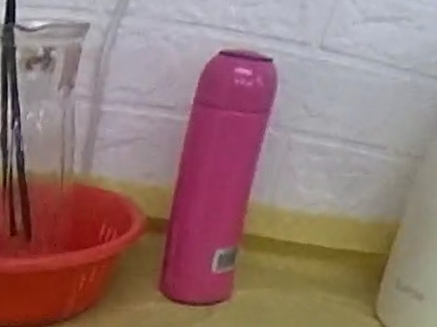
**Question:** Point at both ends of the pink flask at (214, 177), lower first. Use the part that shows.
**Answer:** (192, 306) and (247, 50)

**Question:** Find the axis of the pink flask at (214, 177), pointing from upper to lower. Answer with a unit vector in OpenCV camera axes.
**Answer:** (-0.17, 0.97, 0.18)

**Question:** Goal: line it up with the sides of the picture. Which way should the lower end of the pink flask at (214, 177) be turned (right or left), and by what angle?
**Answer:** Turn it right by 12°

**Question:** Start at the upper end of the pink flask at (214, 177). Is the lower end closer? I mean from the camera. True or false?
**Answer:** False

